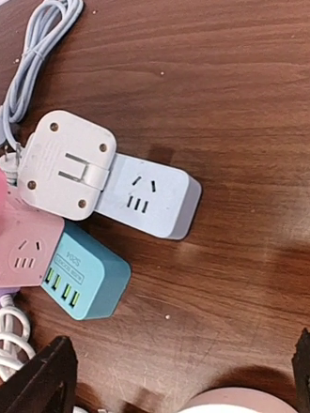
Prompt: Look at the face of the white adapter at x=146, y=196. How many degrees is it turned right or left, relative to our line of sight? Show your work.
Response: Normal (right, down, forward): [-0.48, -0.17, -0.86]
Result: 31 degrees left

